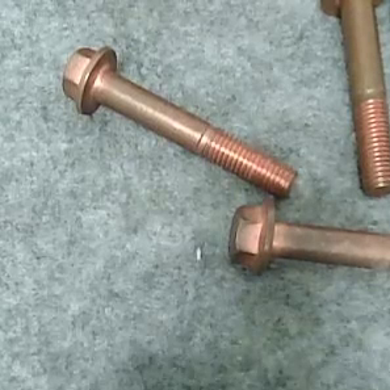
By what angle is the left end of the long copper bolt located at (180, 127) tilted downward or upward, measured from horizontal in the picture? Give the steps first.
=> Ends: left (66, 65); right (291, 186)
Result: 28° upward
